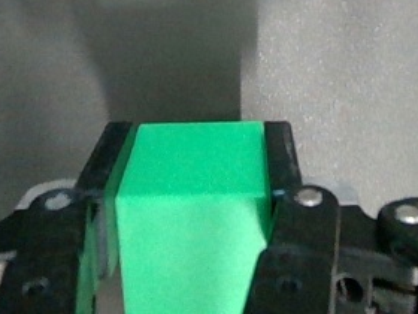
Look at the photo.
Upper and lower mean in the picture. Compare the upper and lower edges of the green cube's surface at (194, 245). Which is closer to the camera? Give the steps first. Normal (right, down, forward): x=-0.06, y=0.54, z=-0.84
Result: The upper edge.
